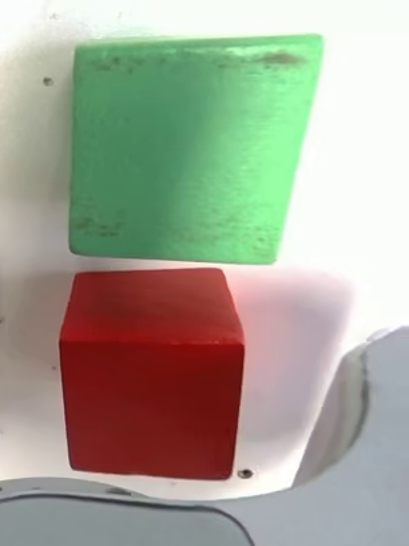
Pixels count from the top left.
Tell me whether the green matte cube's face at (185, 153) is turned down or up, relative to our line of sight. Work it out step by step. Normal (right, down, forward): x=0.11, y=0.40, z=-0.91
Result: down
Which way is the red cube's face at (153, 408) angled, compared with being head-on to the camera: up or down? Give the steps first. Normal (right, down, forward): x=0.13, y=0.38, z=-0.92
Result: down
